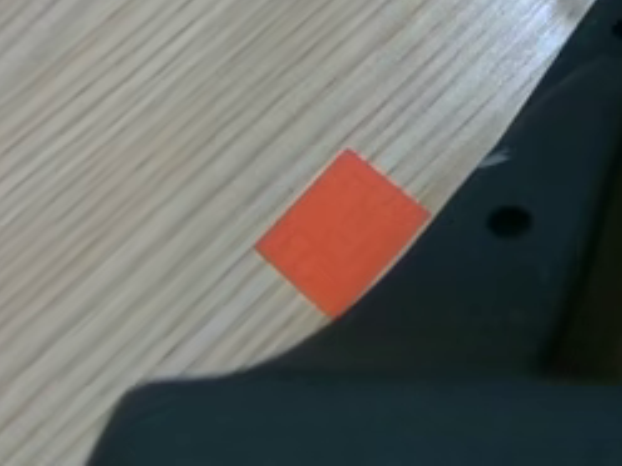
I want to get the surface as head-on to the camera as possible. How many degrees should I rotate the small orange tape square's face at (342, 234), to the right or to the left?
Turn it right by 26 degrees
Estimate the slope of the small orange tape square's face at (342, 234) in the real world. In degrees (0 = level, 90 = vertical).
0 degrees
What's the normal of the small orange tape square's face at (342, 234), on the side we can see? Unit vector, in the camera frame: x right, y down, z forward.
[-0.44, -0.30, -0.85]
